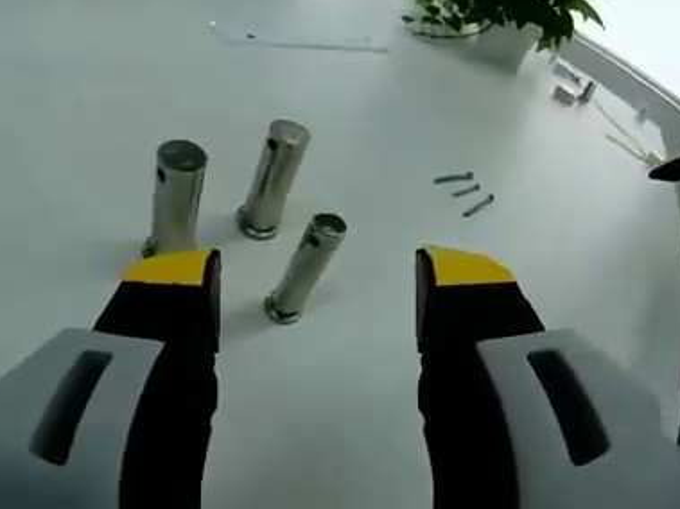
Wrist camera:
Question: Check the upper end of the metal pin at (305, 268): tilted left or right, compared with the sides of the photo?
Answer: Right

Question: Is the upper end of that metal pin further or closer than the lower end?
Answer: Closer

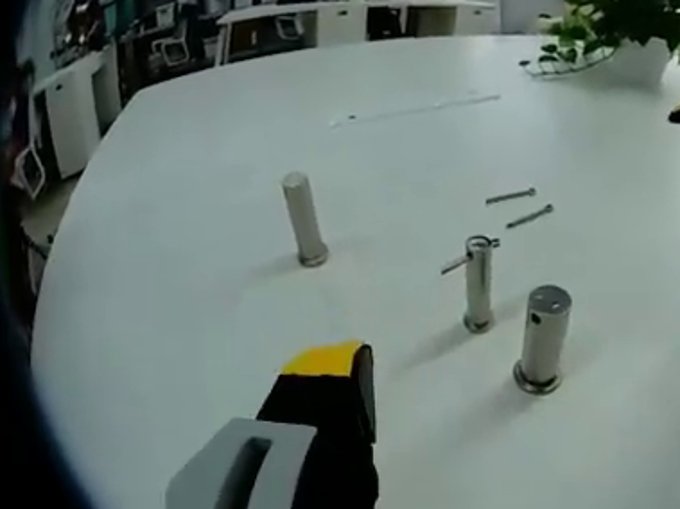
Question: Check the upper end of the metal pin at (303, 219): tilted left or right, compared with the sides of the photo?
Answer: Left

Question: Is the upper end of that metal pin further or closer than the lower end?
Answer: Closer

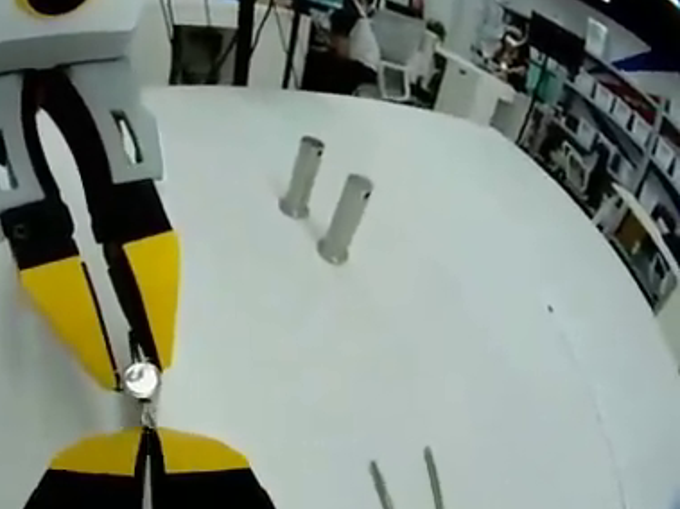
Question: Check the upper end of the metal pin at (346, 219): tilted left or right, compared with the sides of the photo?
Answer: Right

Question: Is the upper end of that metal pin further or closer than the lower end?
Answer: Closer

